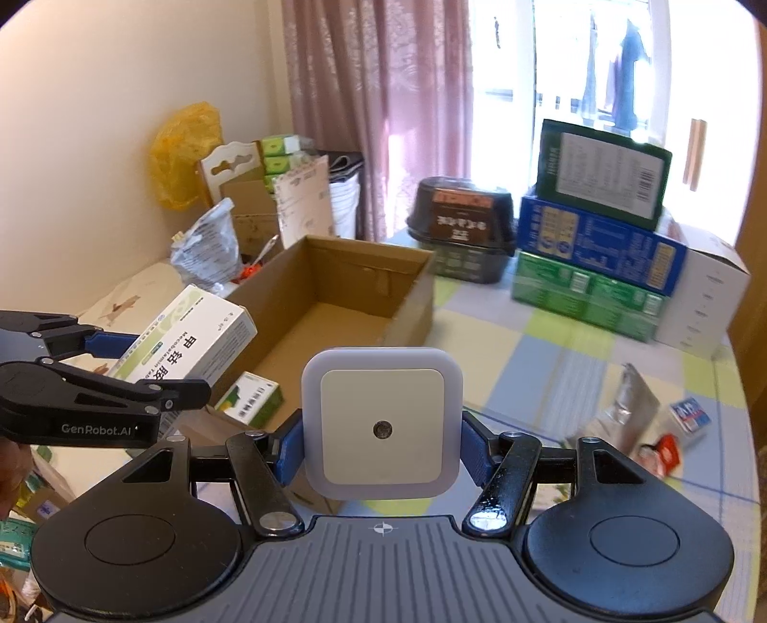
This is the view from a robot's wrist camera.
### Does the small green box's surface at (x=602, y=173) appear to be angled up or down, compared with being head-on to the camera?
Down.

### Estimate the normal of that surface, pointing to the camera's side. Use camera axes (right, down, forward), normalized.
(-0.54, 0.53, -0.66)

